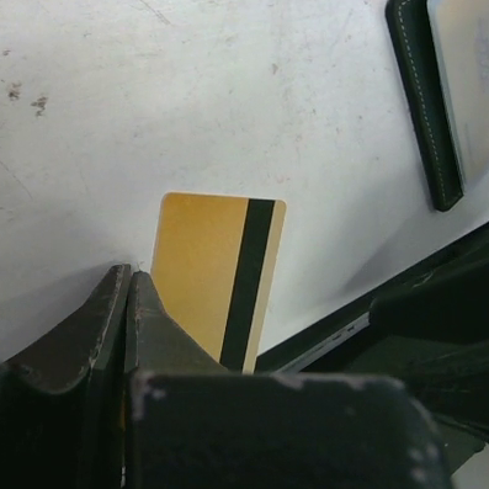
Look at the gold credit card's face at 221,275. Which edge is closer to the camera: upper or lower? Upper
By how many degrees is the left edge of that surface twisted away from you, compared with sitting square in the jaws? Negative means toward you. -29
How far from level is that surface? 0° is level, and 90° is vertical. 0 degrees
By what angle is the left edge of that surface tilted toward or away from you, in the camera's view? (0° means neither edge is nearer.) Toward by 39 degrees
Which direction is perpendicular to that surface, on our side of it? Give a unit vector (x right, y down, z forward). [0.63, 0.26, -0.73]
